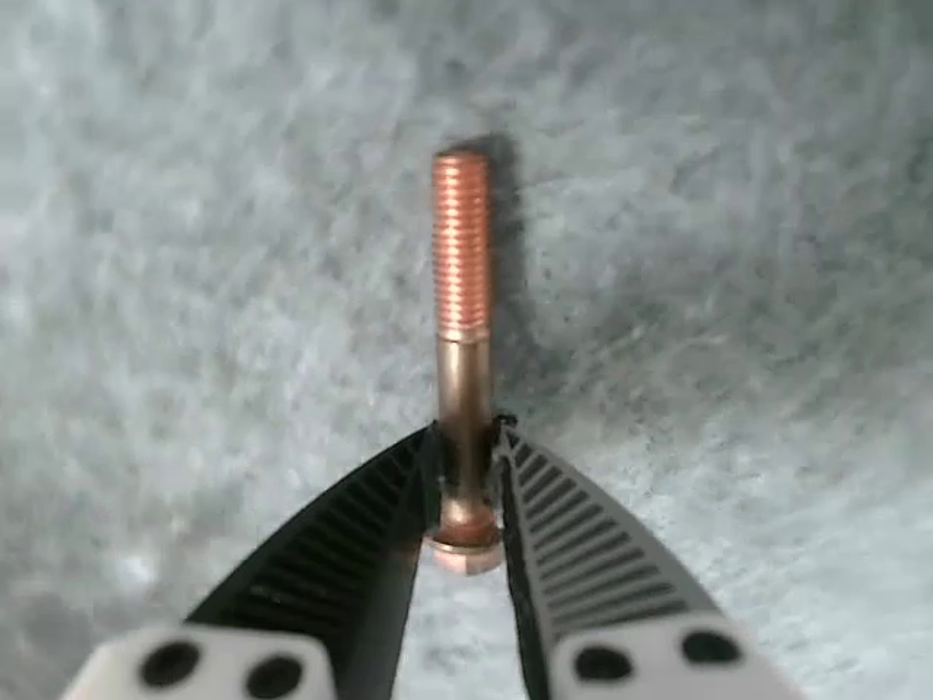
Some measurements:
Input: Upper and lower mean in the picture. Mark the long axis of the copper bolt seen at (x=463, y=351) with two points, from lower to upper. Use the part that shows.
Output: (x=466, y=551) and (x=460, y=150)
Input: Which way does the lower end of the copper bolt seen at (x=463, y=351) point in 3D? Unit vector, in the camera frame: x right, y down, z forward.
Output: (0.01, 0.93, 0.36)
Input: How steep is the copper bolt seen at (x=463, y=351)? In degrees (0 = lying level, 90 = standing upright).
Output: 11°
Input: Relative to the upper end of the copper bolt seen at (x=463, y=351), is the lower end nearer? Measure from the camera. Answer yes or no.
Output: no
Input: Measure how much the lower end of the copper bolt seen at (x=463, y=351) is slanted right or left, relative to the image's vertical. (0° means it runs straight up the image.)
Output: right by 1°
